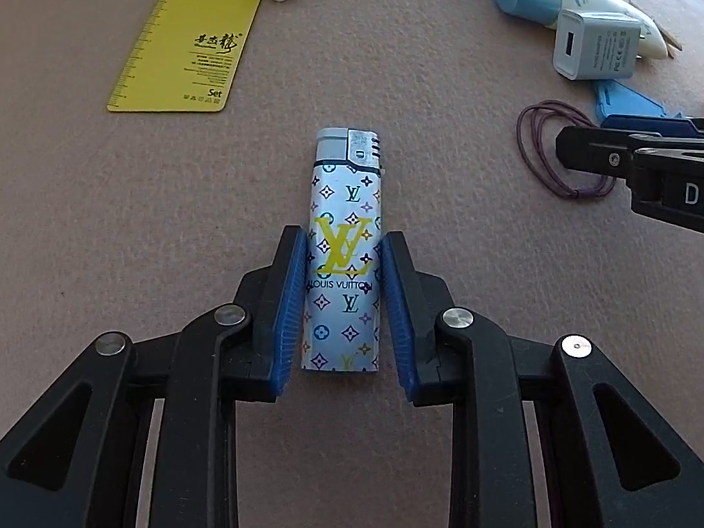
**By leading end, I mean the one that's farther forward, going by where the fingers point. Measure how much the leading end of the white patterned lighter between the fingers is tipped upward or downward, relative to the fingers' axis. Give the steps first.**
Ends: upper x=347, y=128; lower x=339, y=372
Axis, lower to upper (right, down, forward): [0.02, -0.98, 0.19]
Fingers: [-0.03, -0.56, 0.83]
Result: up by 45°

